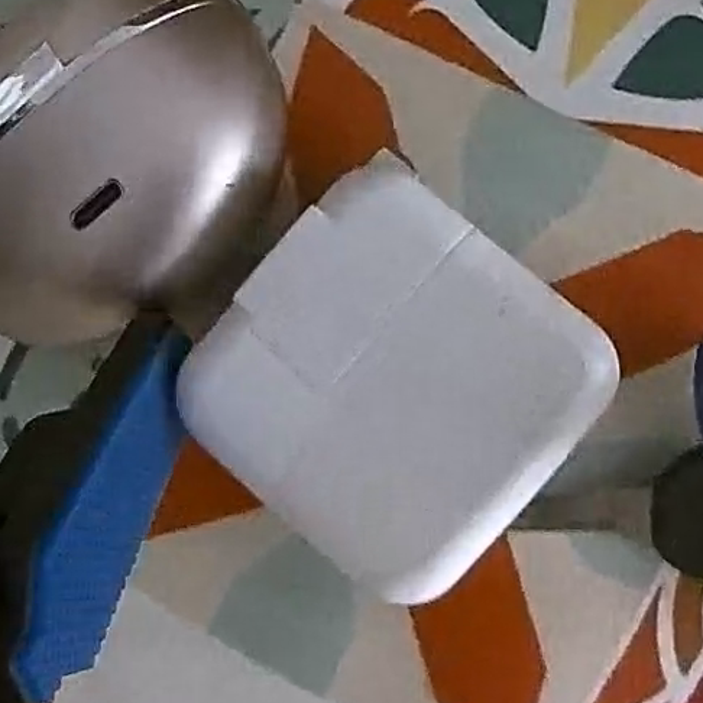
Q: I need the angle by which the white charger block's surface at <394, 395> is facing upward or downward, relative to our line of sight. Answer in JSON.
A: {"direction": "down", "degrees": 4}
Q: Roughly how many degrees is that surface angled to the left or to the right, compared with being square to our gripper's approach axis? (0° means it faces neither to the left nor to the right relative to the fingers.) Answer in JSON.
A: {"direction": "left", "degrees": 4}
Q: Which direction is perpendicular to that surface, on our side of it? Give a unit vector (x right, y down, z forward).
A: (-0.16, 0.02, -0.99)
